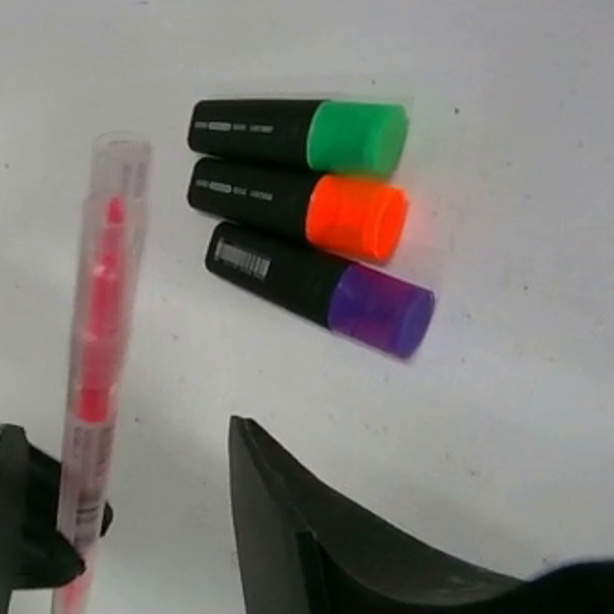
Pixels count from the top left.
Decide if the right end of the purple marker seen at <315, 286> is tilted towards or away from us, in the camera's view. towards
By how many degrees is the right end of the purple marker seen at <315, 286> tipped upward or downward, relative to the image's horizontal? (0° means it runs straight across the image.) down by 23 deg
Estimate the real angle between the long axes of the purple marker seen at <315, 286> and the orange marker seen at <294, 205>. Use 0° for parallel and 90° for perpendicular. 4 deg
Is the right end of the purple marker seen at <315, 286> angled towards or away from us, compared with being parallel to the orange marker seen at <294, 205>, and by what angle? 0 deg
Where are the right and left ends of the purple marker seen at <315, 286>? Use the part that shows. <425, 331> and <210, 242>
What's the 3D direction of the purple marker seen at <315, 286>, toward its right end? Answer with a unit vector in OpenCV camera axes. [0.73, 0.33, -0.60]
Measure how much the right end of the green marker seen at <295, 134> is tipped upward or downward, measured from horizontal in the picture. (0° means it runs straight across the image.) down by 4 deg
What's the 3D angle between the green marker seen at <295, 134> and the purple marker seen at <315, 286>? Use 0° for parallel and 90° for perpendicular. 6 deg
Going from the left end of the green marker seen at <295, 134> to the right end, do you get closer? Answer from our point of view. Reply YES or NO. YES
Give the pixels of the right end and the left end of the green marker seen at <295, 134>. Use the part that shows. <405, 142> and <189, 126>
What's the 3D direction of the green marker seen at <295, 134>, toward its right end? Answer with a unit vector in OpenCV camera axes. [0.76, 0.23, -0.61]
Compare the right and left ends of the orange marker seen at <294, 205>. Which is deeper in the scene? left
